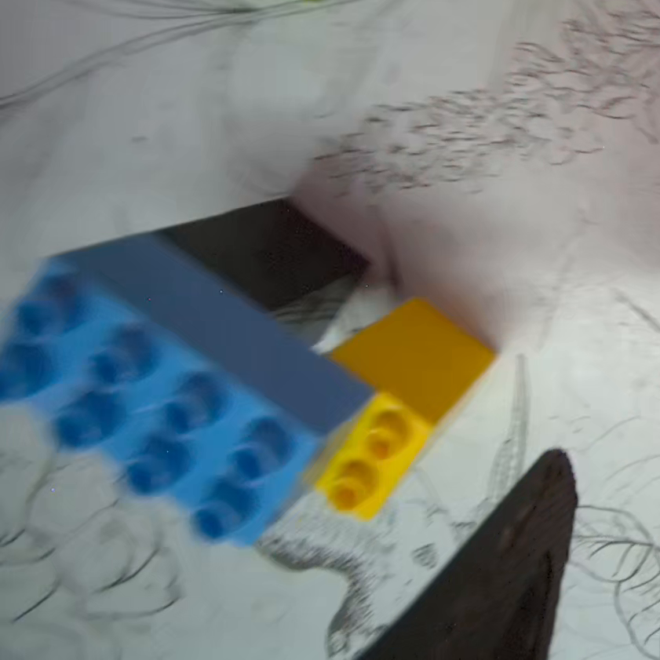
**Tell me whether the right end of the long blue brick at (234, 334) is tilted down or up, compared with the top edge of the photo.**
down

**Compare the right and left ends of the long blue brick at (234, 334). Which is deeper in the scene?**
the left end

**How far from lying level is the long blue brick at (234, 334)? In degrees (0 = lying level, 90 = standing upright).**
1°

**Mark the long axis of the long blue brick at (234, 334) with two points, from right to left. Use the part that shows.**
(350, 419) and (94, 232)

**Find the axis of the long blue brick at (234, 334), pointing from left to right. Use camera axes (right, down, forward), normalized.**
(0.72, 0.63, -0.30)

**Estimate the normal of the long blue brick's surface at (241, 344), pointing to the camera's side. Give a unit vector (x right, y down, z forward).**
(0.34, -0.69, -0.64)

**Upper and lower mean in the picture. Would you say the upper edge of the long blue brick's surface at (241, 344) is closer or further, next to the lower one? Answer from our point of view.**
further

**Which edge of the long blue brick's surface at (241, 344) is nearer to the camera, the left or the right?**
the left edge

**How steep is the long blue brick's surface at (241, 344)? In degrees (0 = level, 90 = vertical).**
88°

